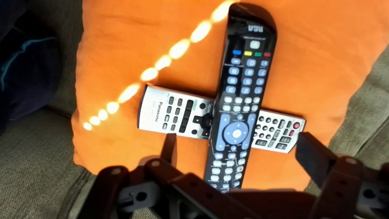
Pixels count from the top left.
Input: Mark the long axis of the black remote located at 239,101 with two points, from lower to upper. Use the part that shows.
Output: 221,192 and 259,4
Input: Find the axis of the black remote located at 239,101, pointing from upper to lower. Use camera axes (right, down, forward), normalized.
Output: x=-0.13, y=0.95, z=0.29
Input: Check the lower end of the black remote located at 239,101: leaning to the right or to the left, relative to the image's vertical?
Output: Left
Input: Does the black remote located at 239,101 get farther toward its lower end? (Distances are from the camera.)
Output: Yes
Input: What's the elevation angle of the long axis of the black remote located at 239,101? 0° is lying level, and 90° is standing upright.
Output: 9°
